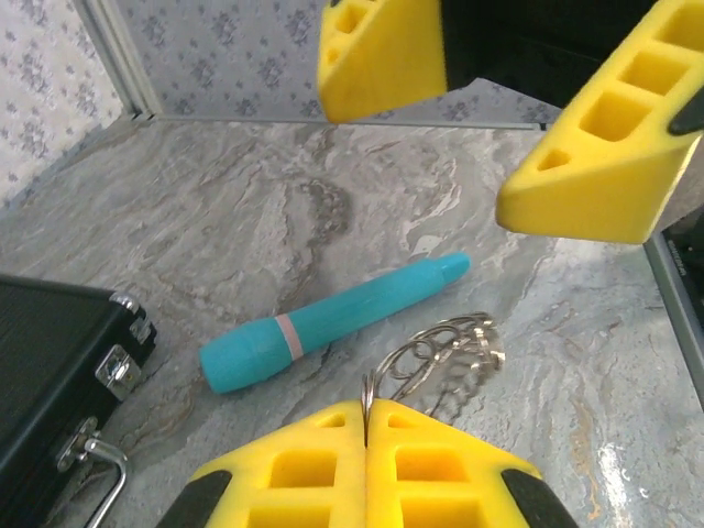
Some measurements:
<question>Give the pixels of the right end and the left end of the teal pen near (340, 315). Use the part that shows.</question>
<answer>(468, 258) and (204, 375)</answer>
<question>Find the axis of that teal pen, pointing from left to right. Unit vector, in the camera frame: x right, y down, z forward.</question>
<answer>[0.87, -0.35, 0.34]</answer>
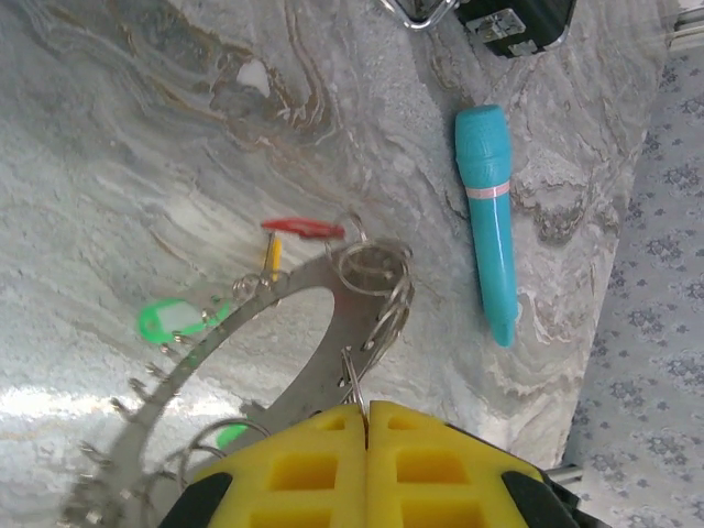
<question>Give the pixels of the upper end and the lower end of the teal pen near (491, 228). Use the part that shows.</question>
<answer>(477, 107) and (504, 346)</answer>
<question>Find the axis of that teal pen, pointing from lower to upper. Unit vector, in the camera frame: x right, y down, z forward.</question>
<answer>[-0.25, -0.86, -0.45]</answer>
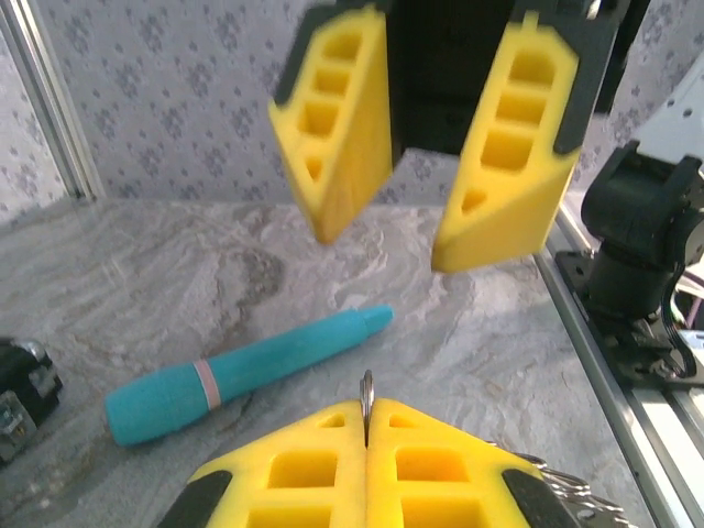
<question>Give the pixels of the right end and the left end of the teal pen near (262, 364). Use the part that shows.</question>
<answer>(393, 313) and (108, 424)</answer>
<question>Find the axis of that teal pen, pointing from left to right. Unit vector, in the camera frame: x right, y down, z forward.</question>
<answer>[0.83, -0.25, 0.49]</answer>
